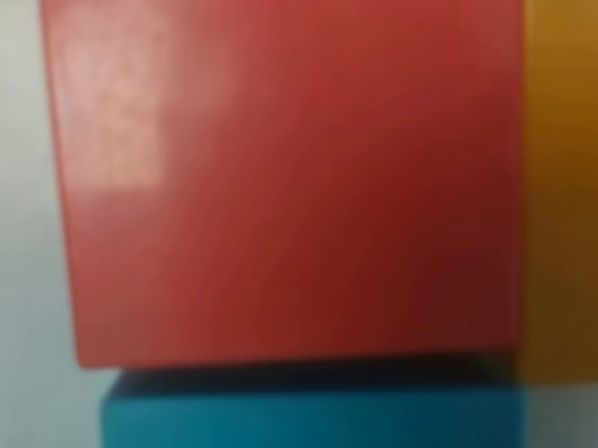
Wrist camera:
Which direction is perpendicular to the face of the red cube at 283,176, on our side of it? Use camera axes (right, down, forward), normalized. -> x=0.04, y=0.07, z=-1.00
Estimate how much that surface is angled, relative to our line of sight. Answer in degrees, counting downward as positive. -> 1
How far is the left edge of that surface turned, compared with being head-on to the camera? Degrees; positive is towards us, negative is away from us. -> 1
